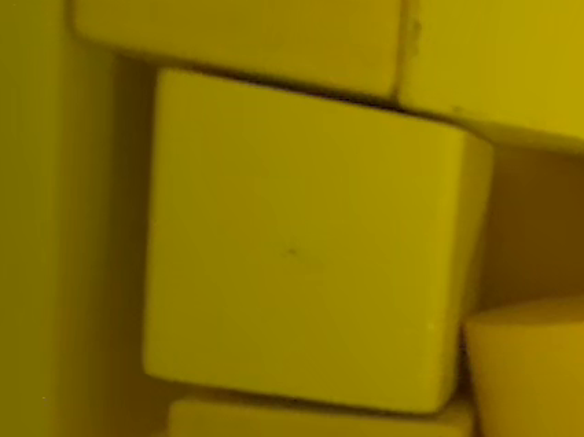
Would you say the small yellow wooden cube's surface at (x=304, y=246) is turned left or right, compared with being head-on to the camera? Left
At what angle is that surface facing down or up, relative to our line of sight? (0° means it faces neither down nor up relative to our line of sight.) 4° down
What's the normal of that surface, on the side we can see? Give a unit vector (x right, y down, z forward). [-0.29, 0.05, -0.96]
